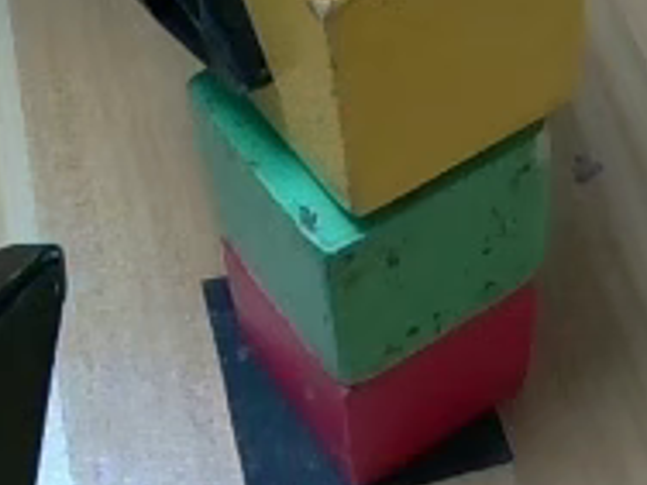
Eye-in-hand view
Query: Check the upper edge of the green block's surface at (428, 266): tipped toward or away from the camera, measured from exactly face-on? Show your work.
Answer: Normal (right, down, forward): x=0.53, y=0.65, z=-0.55
Result: Toward the camera.
